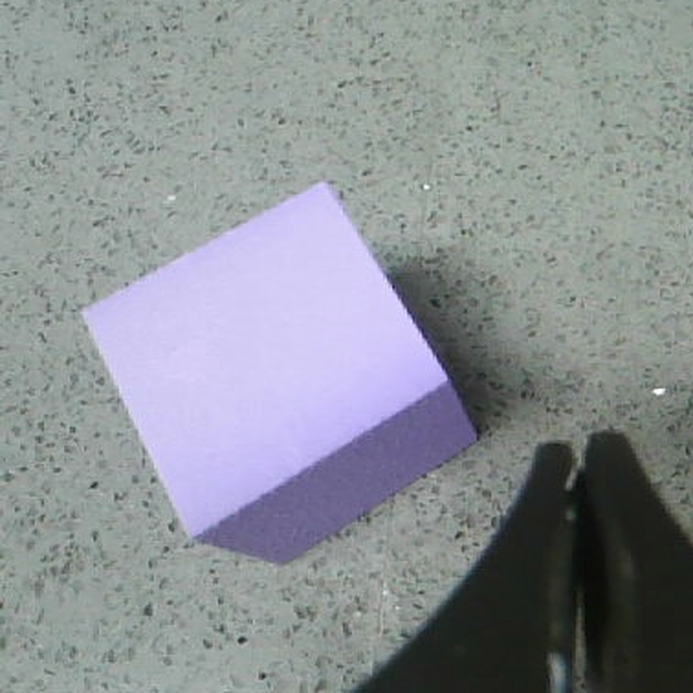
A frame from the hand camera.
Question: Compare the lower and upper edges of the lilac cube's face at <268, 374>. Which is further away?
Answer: upper

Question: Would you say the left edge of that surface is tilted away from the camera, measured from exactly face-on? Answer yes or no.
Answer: yes

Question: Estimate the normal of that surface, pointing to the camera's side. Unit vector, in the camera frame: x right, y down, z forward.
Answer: (-0.23, -0.30, -0.92)

